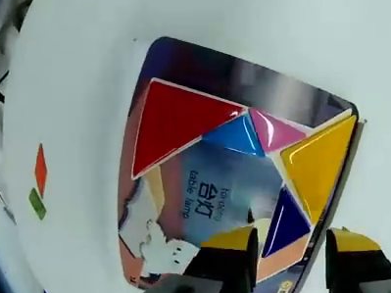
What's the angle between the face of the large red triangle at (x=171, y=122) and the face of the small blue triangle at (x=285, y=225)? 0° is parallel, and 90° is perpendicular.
2°

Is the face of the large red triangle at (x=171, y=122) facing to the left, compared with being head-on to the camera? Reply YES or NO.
YES

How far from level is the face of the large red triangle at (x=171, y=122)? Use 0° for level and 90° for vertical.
2°

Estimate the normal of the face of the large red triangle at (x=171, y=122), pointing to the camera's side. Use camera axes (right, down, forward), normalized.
(-0.14, 0.16, -0.98)

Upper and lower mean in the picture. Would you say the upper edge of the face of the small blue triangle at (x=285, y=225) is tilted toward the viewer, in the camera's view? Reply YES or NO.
YES

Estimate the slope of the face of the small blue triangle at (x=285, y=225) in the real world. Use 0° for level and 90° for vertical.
2°

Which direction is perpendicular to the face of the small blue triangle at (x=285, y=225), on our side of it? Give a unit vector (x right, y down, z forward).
(-0.18, 0.14, -0.97)

